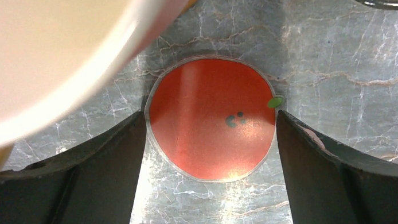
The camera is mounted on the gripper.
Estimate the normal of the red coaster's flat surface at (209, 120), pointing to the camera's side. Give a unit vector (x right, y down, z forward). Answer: (-0.07, 0.46, -0.88)
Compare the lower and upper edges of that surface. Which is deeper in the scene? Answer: the lower edge
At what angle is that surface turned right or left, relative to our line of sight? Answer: 2° left
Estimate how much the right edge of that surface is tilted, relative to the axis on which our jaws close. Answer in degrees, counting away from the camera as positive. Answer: -1
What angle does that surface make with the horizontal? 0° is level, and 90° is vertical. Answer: 1°
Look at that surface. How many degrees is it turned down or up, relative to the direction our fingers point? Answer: 29° up
